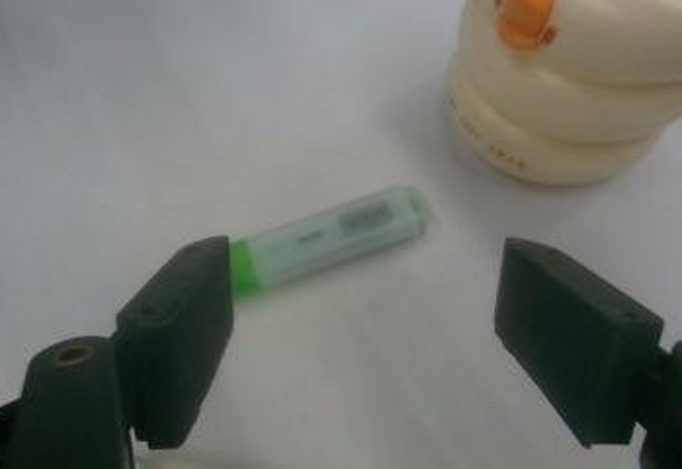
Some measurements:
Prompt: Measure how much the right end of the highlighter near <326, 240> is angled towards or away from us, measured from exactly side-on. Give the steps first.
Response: Ends: right <425, 206>; left <227, 275>
Axis, left to right (right, down, forward): (0.93, -0.33, 0.14)
Result: 7° away

